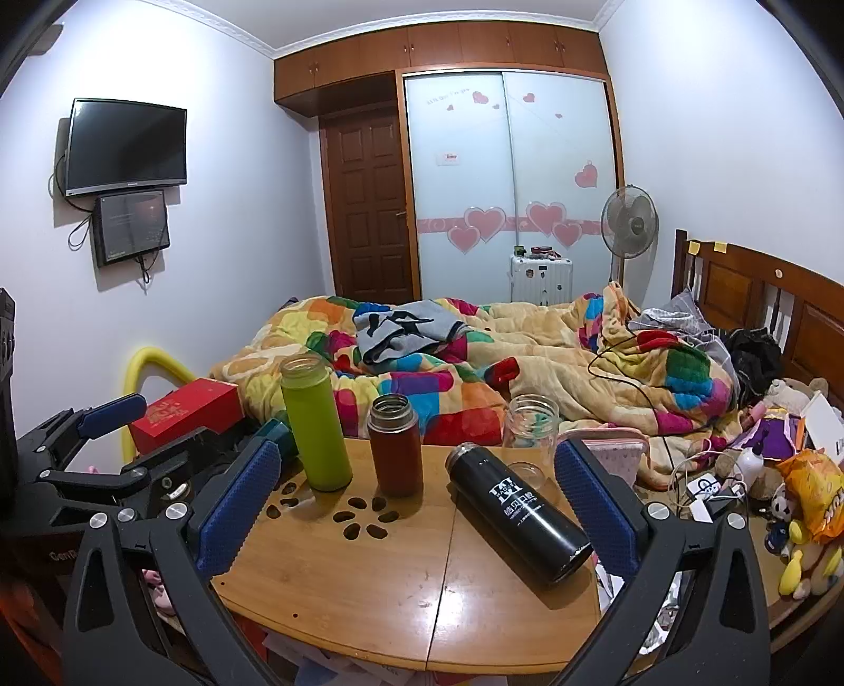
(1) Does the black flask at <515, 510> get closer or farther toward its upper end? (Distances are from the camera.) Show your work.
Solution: Ends: upper <454, 448>; lower <575, 570>
Axis, lower to upper (right, down, forward): x=-0.44, y=-0.31, z=0.84
Result: Farther.
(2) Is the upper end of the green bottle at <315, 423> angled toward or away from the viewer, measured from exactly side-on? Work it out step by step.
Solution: Ends: upper <299, 354>; lower <334, 490>
Axis, lower to upper (right, down, forward): x=-0.07, y=-0.95, z=-0.31
Result: Toward the viewer.
